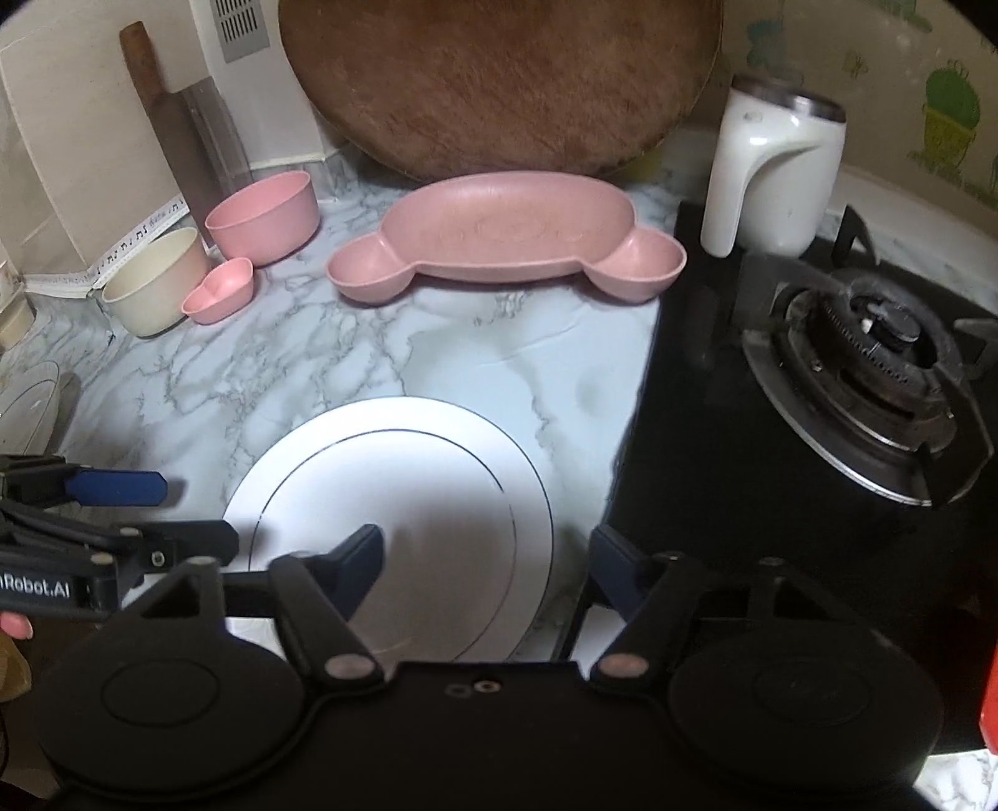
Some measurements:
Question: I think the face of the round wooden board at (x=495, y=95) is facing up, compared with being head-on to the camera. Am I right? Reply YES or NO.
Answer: NO

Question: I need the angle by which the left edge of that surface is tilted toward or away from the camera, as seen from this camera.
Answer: away by 16 degrees

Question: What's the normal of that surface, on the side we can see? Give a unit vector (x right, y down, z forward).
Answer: x=-0.26, y=0.78, z=-0.57

